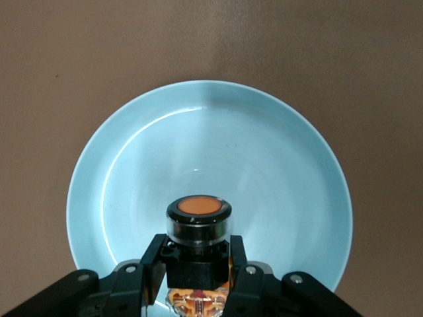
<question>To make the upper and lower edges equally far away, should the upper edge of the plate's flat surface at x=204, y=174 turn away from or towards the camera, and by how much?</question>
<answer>Turn it 10 deg away from the camera.</answer>
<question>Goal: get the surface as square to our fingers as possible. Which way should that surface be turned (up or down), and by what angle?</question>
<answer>Turn it 2 deg up.</answer>
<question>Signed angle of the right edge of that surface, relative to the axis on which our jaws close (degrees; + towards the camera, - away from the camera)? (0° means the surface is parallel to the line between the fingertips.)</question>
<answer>3</answer>
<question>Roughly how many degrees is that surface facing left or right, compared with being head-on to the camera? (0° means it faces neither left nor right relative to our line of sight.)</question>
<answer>5 deg left.</answer>
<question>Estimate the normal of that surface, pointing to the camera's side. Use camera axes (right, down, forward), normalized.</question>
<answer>x=-0.06, y=0.12, z=-0.99</answer>
